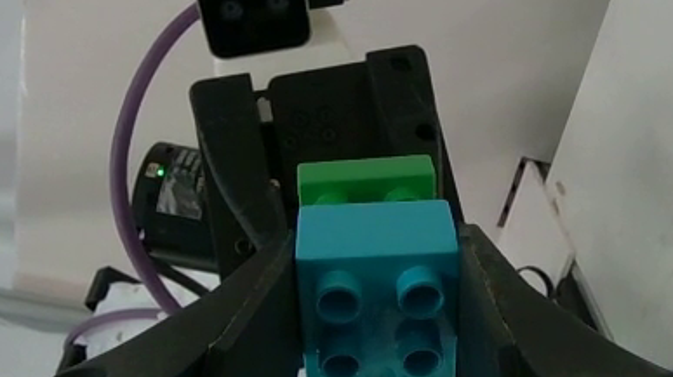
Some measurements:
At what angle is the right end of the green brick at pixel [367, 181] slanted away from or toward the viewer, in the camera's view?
4 degrees toward the viewer.
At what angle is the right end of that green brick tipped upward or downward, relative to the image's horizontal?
5 degrees upward.
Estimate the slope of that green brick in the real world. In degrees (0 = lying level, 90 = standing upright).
72 degrees.
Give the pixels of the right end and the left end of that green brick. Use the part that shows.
[435, 176] and [298, 187]
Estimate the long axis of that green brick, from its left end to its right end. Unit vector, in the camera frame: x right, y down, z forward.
(0.99, -0.08, -0.11)
